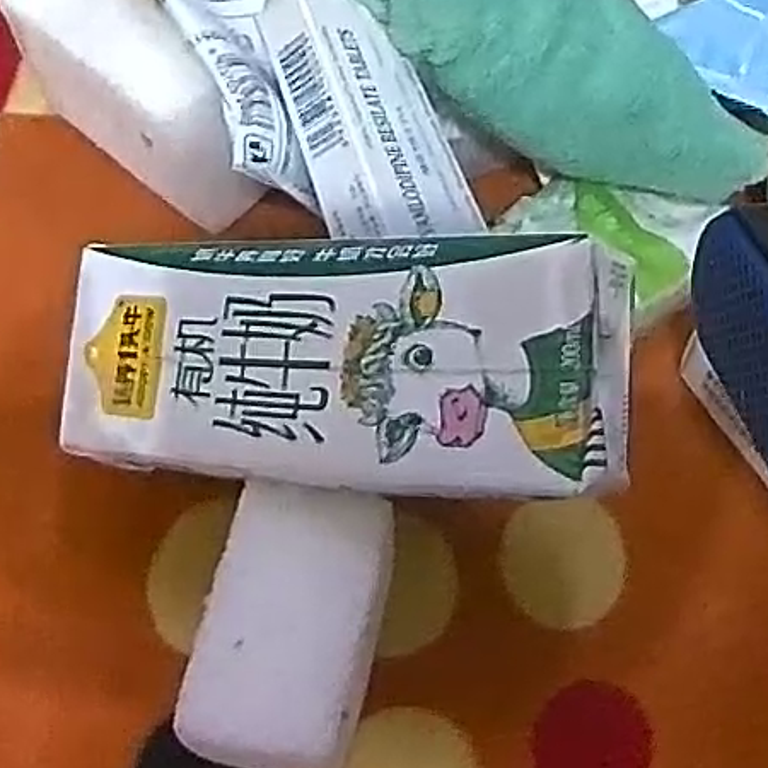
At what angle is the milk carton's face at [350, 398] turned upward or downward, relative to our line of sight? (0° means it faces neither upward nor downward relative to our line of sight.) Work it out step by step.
Normal (right, down, forward): [-0.42, -0.06, -0.90]
Result: Up by 4°.
